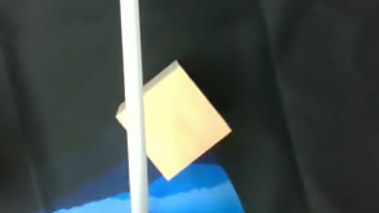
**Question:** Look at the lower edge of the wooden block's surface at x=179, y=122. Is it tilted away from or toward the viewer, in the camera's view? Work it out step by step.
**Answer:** Normal (right, down, forward): x=0.07, y=0.15, z=-0.99
Result: away from the viewer

